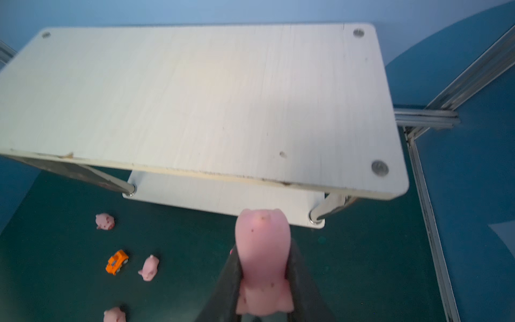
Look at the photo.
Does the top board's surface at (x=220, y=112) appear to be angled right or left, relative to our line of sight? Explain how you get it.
Normal (right, down, forward): [-0.10, -0.39, -0.91]
Result: Left.
